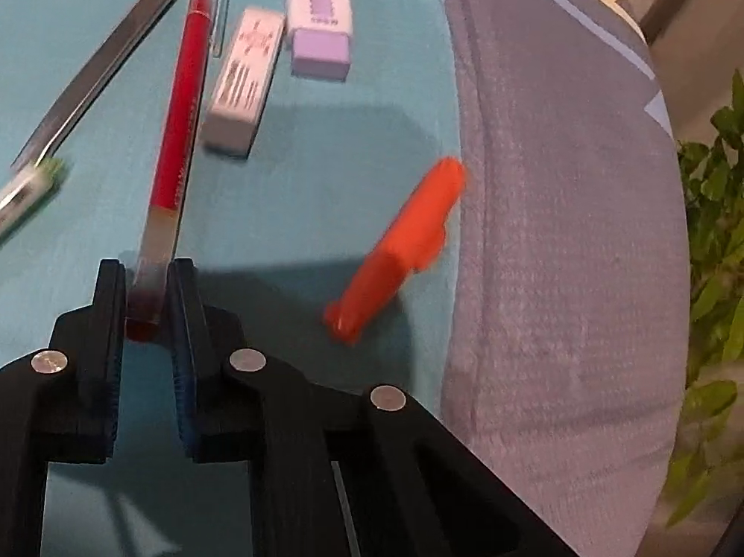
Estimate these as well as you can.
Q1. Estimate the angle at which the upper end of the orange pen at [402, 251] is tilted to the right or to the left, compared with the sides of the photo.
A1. 36° right

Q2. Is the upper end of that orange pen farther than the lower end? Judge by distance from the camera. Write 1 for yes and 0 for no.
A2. 1

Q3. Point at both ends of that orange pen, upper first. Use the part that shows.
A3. [460, 162] and [335, 335]

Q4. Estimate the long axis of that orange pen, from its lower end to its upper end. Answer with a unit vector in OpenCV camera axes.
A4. [0.60, -0.75, 0.28]

